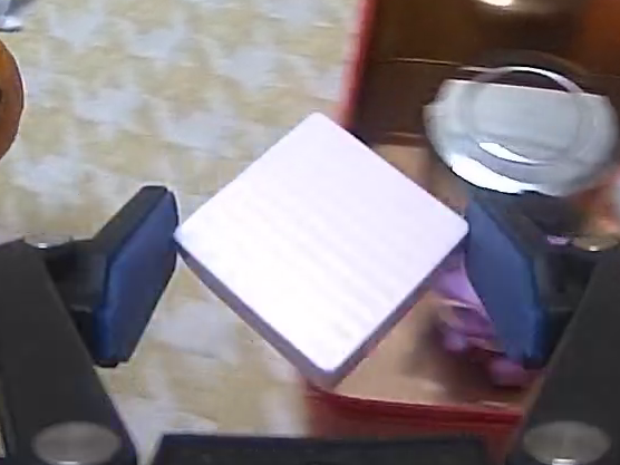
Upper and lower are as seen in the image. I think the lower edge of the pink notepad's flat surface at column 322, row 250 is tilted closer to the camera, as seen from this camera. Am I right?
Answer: yes
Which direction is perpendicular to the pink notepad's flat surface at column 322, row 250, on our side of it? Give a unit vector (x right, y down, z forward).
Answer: x=-0.02, y=-0.44, z=-0.90
